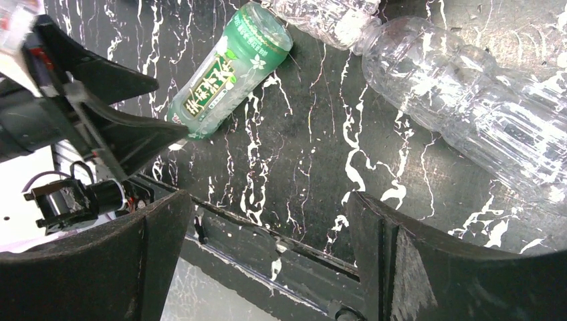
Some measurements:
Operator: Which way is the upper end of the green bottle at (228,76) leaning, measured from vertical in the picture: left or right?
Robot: Right
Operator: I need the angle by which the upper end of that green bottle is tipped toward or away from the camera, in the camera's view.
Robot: Toward the camera by 33°
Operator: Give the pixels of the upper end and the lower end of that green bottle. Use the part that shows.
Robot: (276,17) and (182,133)
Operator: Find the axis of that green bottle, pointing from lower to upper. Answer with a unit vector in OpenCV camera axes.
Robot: x=0.65, y=-0.51, z=-0.57
